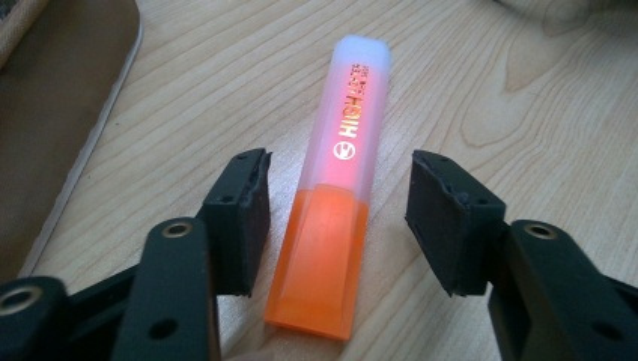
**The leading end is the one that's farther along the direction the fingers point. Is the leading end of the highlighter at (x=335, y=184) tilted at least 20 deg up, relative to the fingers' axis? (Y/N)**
Y

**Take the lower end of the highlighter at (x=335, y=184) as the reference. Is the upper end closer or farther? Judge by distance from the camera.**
farther

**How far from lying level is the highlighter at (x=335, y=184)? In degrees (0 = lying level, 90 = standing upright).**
0 deg

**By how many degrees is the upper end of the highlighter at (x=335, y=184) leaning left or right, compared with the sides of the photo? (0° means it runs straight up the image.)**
12 deg right

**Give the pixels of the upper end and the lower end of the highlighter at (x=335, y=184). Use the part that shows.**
(x=366, y=37) and (x=304, y=331)

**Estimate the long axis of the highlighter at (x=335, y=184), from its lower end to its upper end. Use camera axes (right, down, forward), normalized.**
(0.20, -0.84, 0.51)

